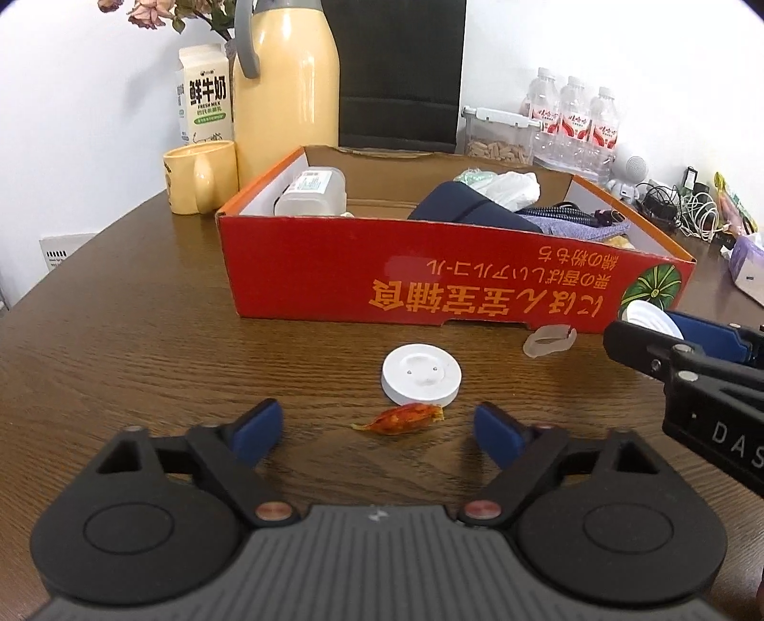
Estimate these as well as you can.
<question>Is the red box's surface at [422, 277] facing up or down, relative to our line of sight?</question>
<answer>Down</answer>
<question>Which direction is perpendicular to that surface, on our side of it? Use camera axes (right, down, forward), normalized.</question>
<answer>x=-0.01, y=0.63, z=-0.78</answer>
